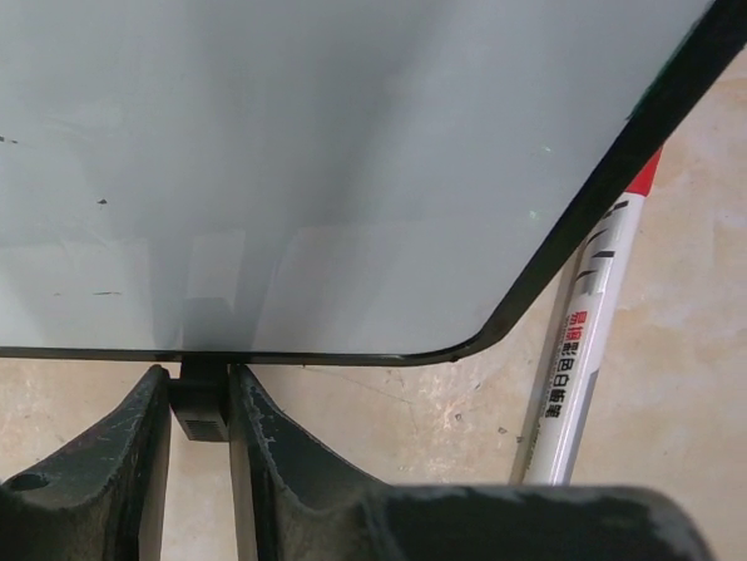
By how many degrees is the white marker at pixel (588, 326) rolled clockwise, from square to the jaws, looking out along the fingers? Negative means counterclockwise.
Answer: 15
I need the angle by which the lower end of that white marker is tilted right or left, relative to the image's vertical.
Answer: 16° left
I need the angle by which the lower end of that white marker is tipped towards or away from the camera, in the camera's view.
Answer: 1° away from the camera
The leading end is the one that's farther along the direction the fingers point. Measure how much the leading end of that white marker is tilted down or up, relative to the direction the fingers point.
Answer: 47° up
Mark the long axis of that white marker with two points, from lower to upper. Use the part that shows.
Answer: (541, 489) and (637, 152)
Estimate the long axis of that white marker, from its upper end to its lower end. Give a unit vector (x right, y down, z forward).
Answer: x=-0.22, y=0.98, z=0.02
